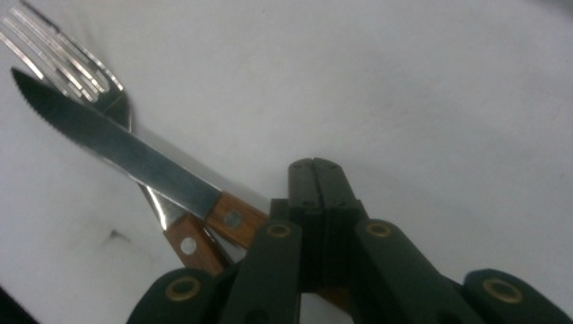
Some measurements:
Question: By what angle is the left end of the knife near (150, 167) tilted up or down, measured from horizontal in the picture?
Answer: up by 32°

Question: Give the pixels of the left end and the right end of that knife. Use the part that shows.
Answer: (5, 76) and (256, 235)

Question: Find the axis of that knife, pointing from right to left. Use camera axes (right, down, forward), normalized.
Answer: [-0.85, -0.52, 0.07]

